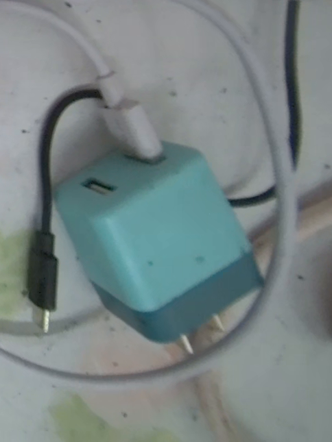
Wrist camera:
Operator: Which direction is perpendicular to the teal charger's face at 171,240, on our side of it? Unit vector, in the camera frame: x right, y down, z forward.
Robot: (0.70, 0.28, -0.66)
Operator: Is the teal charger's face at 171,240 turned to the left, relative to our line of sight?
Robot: Nope.
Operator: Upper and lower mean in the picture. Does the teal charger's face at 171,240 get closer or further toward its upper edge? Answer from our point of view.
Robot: Closer.
